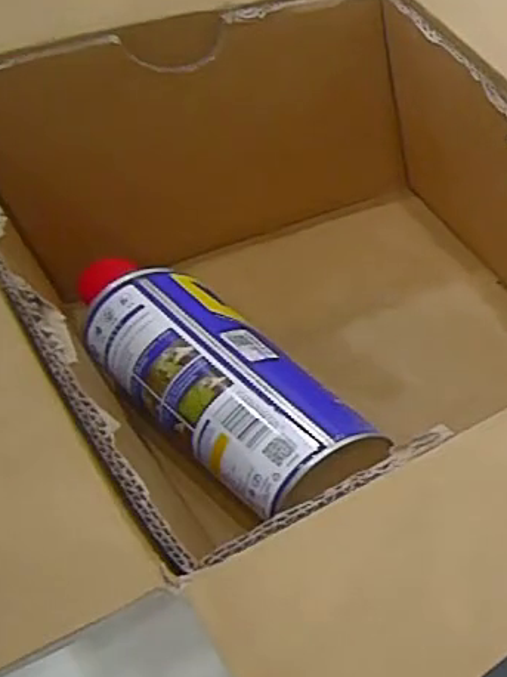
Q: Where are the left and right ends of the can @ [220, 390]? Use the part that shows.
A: [86, 268] and [343, 494]
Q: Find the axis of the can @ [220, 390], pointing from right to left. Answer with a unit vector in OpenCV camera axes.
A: x=-0.51, y=-0.51, z=0.69
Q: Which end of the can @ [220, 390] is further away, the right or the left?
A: The left end.
